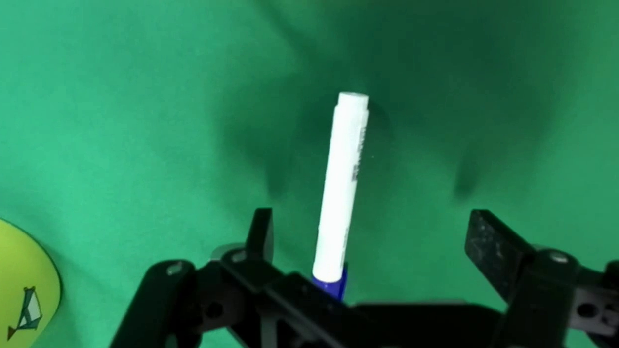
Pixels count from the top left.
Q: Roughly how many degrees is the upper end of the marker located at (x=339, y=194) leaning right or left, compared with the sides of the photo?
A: right by 8°
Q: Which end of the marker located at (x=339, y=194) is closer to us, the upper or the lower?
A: the upper end
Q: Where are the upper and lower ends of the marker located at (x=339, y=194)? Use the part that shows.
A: (x=353, y=92) and (x=325, y=297)
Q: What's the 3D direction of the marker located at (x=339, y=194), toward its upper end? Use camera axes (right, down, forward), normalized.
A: x=0.09, y=-0.93, z=-0.36
